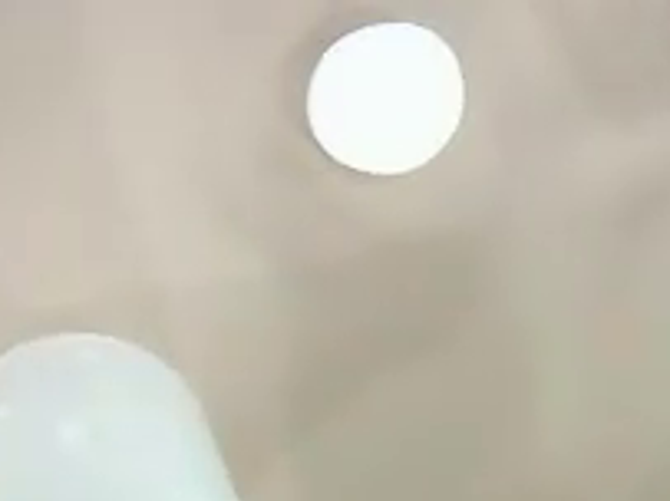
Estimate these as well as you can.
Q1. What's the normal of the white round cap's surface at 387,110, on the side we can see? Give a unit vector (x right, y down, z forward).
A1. x=0.47, y=0.15, z=-0.87

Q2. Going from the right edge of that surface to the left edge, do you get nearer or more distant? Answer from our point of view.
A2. nearer

